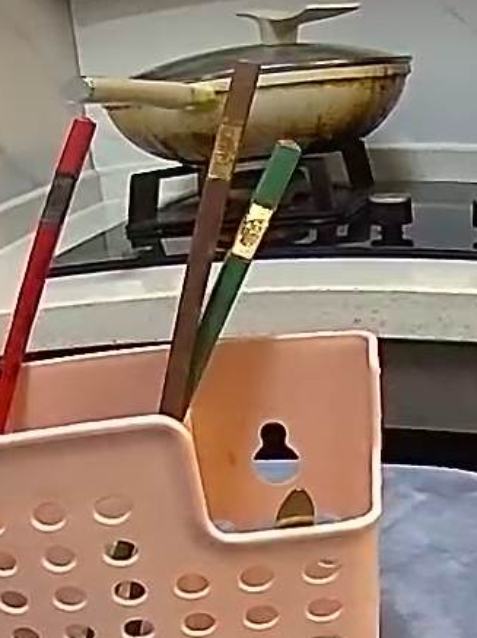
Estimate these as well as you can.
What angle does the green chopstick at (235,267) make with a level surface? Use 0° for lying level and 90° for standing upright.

61°.

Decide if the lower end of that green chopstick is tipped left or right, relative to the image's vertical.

Left.

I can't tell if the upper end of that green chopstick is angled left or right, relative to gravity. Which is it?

Right.

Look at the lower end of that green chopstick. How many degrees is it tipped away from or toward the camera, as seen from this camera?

2° away.

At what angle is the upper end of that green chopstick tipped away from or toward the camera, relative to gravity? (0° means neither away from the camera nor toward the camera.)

11° away.

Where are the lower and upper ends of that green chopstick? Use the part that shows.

(183,396) and (291,141)

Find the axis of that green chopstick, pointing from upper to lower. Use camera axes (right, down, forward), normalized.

[-0.36, 0.93, 0.09]

